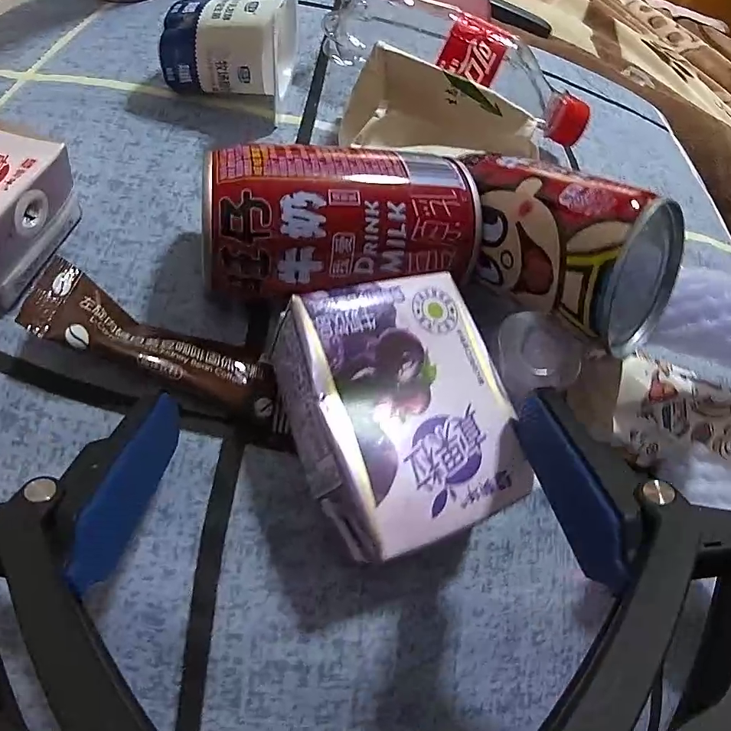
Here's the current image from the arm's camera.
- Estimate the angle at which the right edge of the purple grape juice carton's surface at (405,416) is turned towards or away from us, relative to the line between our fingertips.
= Away by 13°.
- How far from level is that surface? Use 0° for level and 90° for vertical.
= 5°.
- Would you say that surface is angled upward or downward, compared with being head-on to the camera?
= Up.
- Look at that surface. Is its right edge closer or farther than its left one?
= Farther.
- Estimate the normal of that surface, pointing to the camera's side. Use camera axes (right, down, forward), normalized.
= (0.27, -0.33, -0.90)
